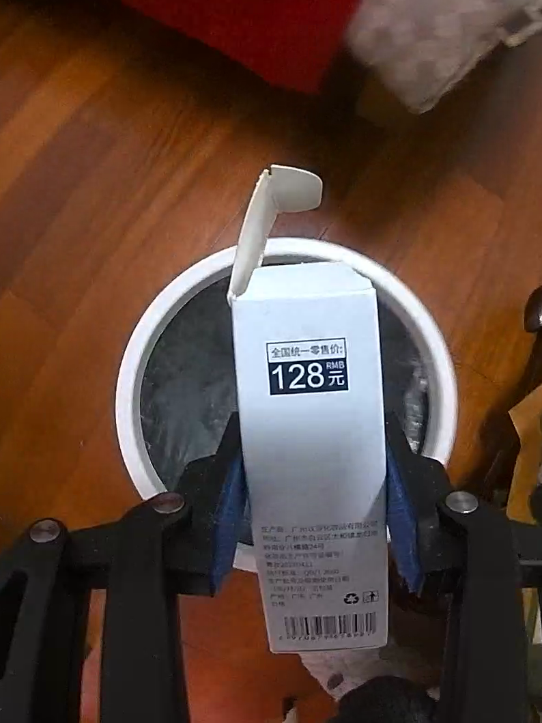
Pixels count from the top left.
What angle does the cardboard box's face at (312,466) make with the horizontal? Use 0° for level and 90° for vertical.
13°
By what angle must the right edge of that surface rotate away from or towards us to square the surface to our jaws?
0°
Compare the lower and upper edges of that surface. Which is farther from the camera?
lower
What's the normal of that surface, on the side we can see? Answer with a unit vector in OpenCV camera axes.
x=-0.08, y=0.08, z=-0.99
